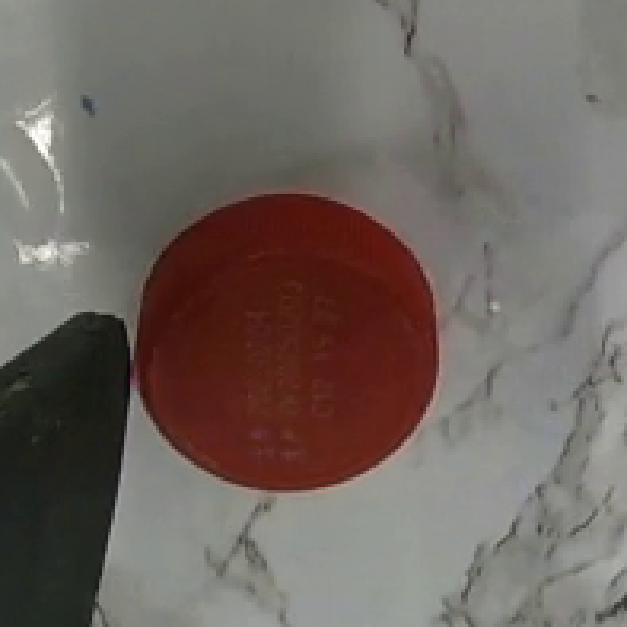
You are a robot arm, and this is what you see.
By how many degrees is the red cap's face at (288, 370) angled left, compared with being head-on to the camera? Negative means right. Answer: 1
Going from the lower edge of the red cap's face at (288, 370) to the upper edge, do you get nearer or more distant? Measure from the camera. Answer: Nearer.
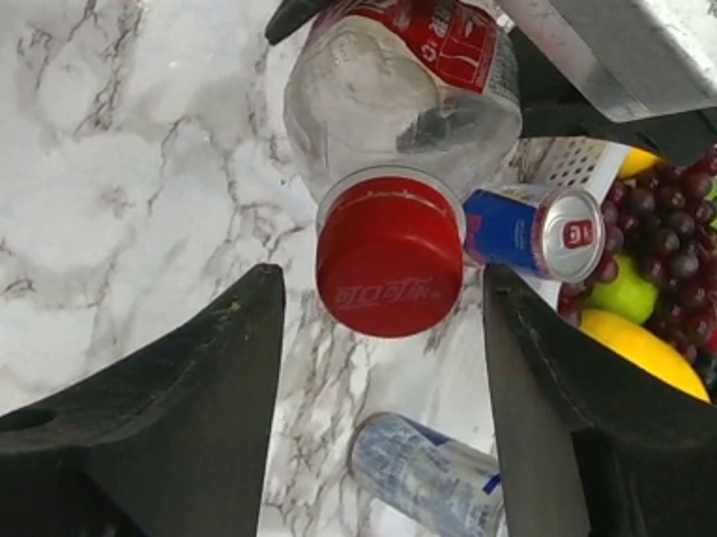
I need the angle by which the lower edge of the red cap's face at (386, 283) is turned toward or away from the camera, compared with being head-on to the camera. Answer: Away by 43 degrees.
